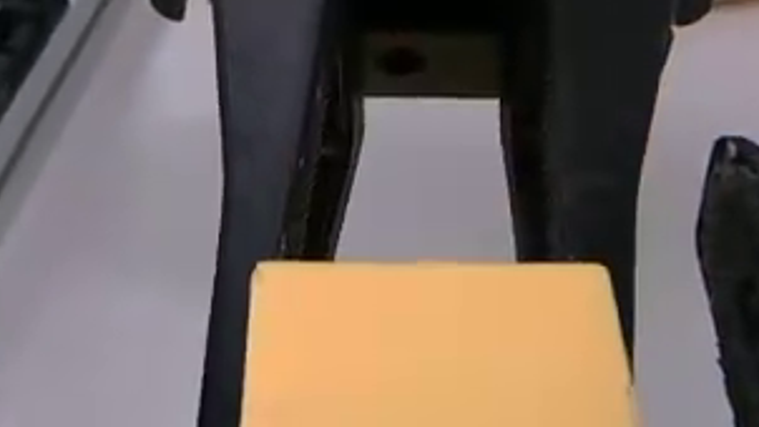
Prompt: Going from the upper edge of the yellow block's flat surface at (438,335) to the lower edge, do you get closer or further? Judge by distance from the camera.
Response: closer

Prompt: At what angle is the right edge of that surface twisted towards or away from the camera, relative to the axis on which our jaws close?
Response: away from the camera by 1°

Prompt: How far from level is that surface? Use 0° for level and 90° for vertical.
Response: 21°

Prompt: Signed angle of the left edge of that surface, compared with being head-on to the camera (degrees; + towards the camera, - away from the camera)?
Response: 5

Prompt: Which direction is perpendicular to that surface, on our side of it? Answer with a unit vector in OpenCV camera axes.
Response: (0.03, -0.43, -0.90)

